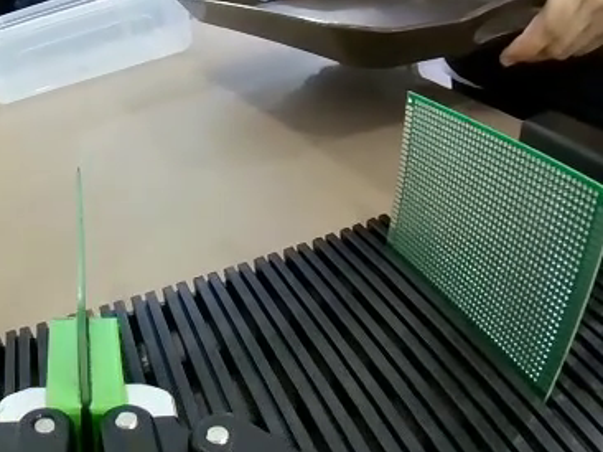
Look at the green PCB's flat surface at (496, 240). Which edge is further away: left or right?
left
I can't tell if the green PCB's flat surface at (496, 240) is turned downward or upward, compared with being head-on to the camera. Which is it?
down
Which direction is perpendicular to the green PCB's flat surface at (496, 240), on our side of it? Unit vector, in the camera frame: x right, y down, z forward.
x=-0.90, y=0.10, z=-0.41
